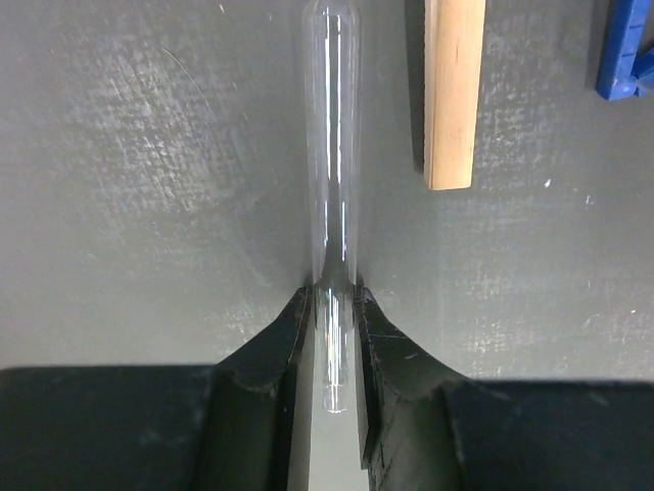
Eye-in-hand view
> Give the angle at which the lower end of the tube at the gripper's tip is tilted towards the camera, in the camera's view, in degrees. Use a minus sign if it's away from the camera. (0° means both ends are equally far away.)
-34
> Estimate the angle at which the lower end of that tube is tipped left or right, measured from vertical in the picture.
right by 1°
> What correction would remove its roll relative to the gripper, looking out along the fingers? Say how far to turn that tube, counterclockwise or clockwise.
0°
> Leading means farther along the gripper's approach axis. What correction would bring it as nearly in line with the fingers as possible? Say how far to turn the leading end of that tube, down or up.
turn it down by 71°
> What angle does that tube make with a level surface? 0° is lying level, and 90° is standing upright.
1°
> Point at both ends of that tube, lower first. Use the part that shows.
335,412 and 330,0
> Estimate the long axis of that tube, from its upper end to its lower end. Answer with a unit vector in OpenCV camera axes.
x=0.02, y=0.86, z=0.51
